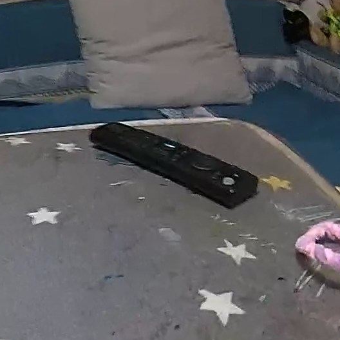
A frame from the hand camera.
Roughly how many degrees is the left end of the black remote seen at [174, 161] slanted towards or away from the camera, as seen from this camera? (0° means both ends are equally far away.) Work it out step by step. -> Ends: left [91, 127]; right [255, 199]
Axis, right to left (right, down, forward): x=-0.75, y=-0.31, z=0.59
Result: 37° away
